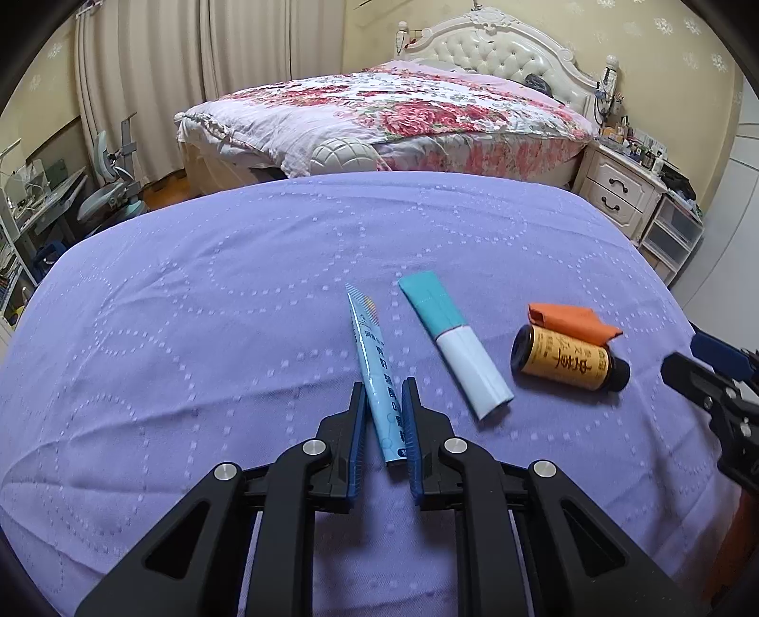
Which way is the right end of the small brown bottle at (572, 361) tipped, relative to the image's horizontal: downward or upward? Down
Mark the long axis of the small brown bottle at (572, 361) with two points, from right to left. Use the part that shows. (629, 380) and (513, 343)
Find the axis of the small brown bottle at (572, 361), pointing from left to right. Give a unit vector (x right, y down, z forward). x=0.94, y=0.28, z=-0.18
